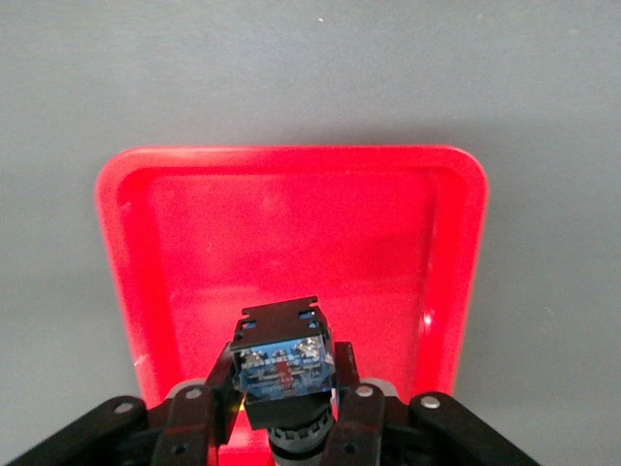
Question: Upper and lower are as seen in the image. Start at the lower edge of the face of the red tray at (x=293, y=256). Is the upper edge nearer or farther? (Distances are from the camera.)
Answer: Nearer.

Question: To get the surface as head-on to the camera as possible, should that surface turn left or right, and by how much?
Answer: 0°.

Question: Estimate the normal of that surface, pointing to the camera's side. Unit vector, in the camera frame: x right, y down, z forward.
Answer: x=0.03, y=0.39, z=-0.92

